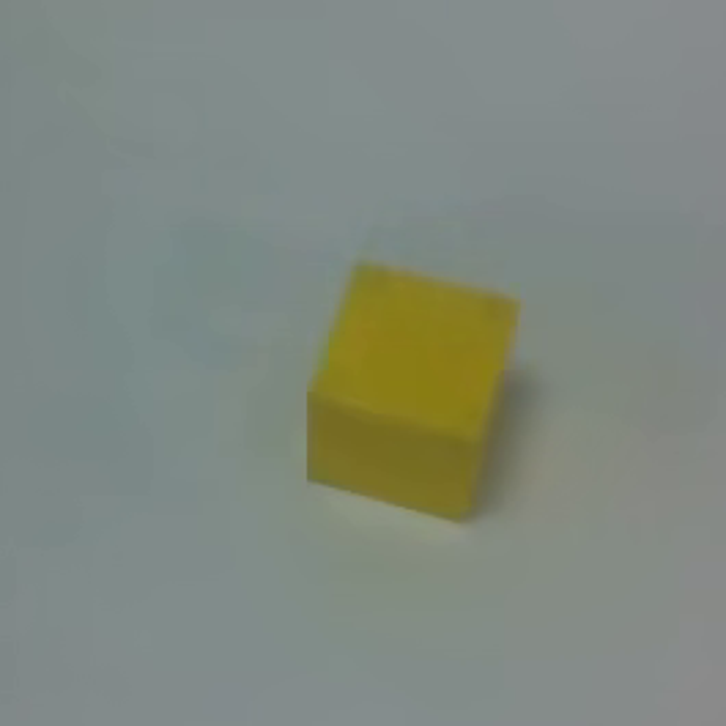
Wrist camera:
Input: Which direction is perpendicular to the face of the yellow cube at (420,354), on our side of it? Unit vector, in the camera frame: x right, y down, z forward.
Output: (0.05, -0.58, -0.81)
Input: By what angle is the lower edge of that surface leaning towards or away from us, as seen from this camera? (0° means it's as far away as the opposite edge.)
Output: 36° towards
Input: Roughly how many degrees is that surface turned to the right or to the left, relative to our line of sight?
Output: 5° right
